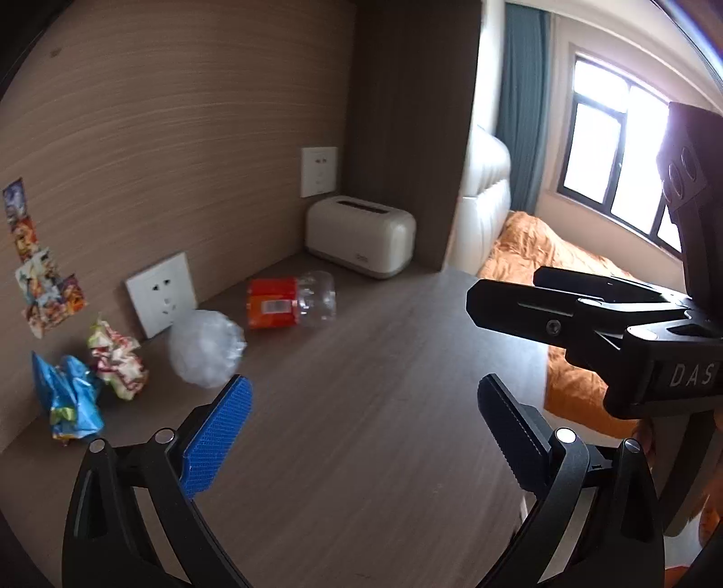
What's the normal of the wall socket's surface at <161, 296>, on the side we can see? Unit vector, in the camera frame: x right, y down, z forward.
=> x=0.85, y=0.33, z=-0.41
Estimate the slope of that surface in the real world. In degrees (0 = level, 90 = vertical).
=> 89°.
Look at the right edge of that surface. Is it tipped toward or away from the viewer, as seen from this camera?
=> Away.
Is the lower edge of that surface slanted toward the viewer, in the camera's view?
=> No.
